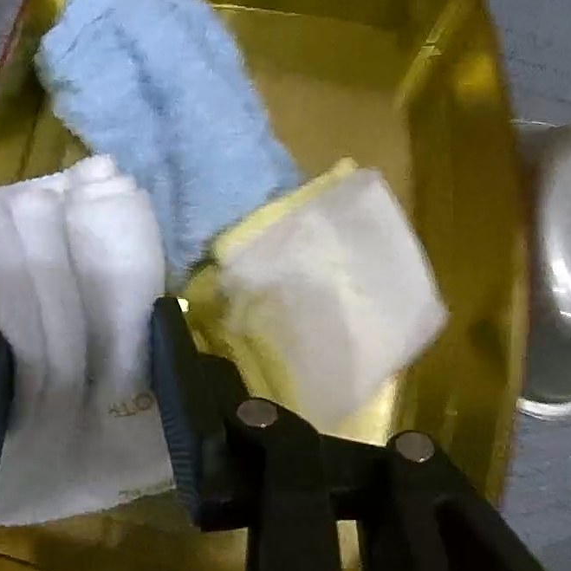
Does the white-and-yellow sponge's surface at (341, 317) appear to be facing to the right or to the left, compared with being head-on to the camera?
Right.
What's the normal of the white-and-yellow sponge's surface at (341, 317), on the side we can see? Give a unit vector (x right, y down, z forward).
x=0.41, y=0.07, z=-0.91
